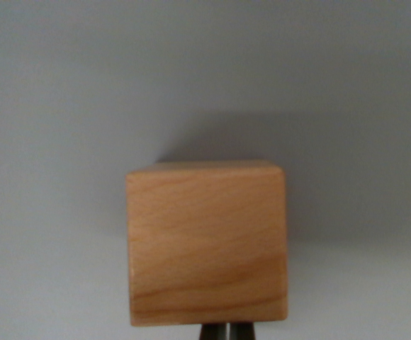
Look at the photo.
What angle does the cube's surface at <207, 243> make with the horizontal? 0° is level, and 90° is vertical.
3°
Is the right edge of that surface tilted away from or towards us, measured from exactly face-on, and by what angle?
Towards us by 3°
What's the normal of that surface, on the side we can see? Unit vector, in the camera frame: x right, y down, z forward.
x=-0.06, y=0.02, z=-1.00
